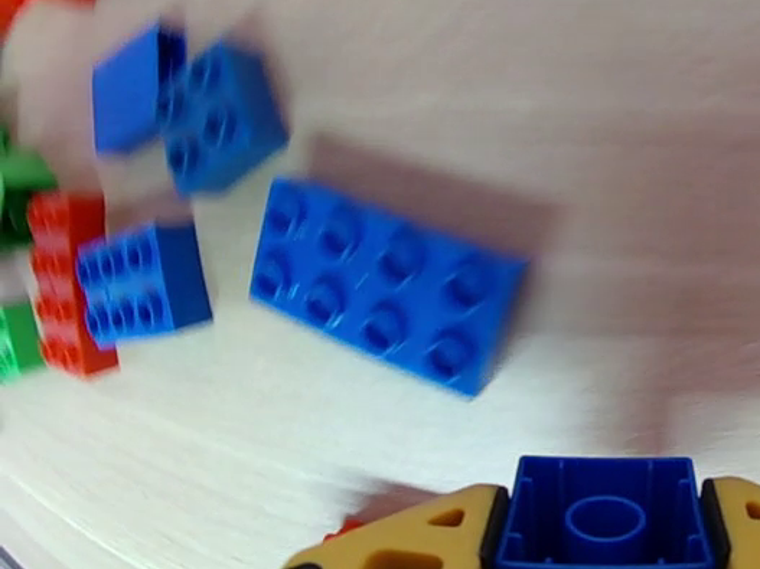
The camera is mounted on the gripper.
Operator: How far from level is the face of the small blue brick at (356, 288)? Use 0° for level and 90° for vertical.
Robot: 1°.
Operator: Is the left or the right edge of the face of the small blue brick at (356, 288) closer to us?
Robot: Right.
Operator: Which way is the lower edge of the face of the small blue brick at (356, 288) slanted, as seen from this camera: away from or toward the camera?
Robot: Away.
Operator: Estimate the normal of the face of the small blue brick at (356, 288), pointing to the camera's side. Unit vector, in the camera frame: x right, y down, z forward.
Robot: [-0.44, 0.12, -0.89]
